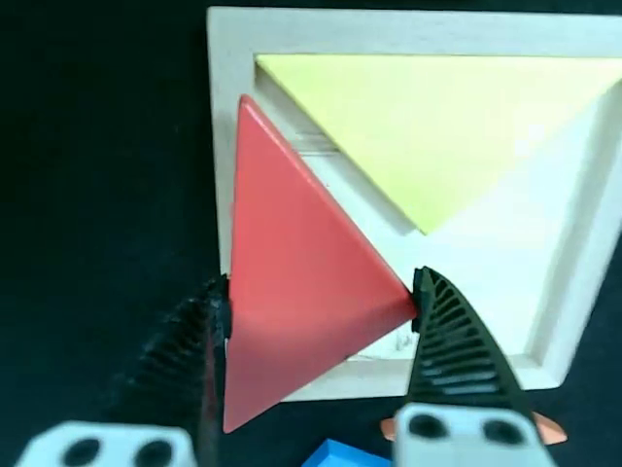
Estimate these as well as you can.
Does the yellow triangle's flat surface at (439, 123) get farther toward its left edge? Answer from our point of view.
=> No
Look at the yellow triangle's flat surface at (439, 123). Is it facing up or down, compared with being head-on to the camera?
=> Down
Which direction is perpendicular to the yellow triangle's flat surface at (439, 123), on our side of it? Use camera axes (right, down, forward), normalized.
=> (0.11, 0.46, -0.88)
